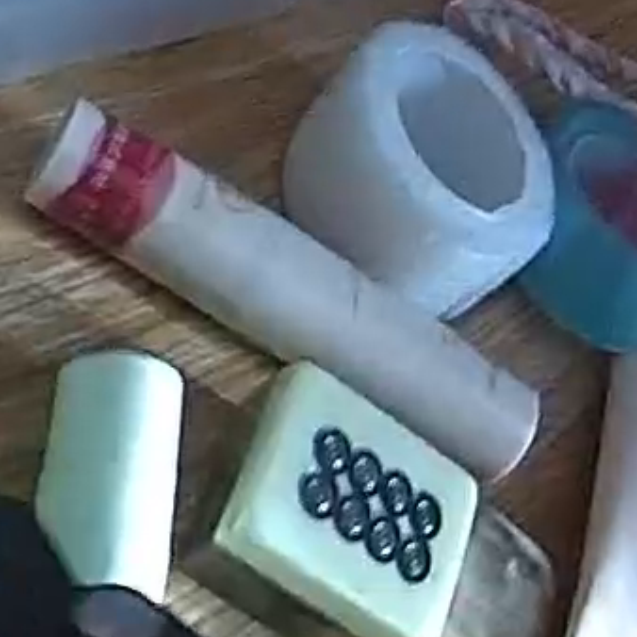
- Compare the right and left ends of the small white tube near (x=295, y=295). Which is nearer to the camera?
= Left.
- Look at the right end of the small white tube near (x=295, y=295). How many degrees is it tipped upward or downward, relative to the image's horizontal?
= 32° down.
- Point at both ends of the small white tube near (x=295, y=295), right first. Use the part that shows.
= (x=530, y=446) and (x=49, y=150)
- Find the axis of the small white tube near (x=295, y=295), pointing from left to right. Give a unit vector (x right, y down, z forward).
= (0.81, 0.47, 0.34)
